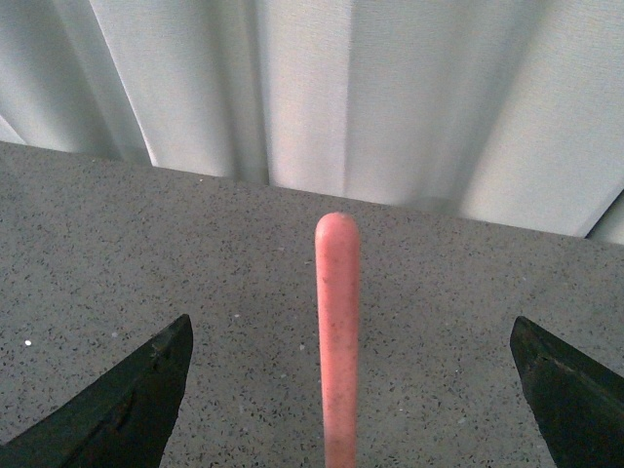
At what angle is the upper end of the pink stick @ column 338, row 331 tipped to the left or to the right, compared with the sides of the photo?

To the left by 1 degree

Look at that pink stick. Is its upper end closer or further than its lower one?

Closer

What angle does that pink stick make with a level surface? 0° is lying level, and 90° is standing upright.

63 degrees

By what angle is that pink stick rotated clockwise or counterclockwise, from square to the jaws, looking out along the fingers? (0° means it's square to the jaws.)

Counterclockwise by 3 degrees

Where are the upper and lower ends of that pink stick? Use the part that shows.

column 336, row 212 and column 340, row 467

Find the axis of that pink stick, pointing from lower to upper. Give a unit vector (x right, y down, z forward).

(-0.04, -0.92, -0.39)

